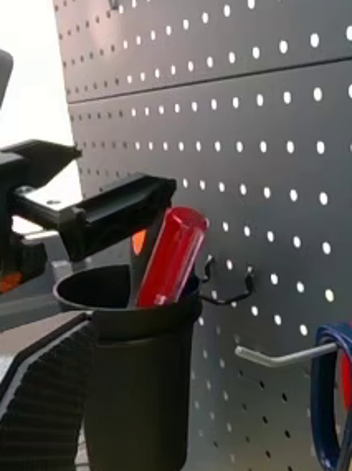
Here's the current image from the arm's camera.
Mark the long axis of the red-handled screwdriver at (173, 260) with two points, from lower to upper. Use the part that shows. (151, 312) and (194, 209)
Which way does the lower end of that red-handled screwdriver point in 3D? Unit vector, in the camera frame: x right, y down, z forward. x=-0.37, y=0.90, z=0.23
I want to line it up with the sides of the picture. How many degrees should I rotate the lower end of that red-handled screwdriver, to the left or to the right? Turn it right by 22°
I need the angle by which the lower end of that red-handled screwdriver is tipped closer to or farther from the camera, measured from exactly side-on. Farther by 16°
